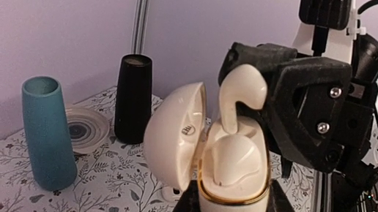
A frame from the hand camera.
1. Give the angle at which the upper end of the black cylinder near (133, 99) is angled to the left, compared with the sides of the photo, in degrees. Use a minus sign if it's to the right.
-6
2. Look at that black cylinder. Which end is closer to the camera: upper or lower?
upper
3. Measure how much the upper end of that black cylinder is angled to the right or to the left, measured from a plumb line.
right by 2°
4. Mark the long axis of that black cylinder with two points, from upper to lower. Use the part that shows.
(139, 54) and (129, 144)
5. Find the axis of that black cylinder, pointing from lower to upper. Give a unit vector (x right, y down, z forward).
x=0.18, y=-0.87, z=-0.46
